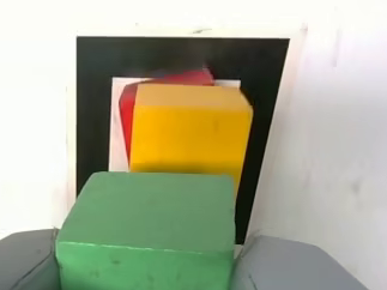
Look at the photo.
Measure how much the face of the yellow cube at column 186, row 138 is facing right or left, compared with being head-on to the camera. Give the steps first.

Normal (right, down, forward): [0.07, 0.27, -0.96]
Result: 3 degrees right

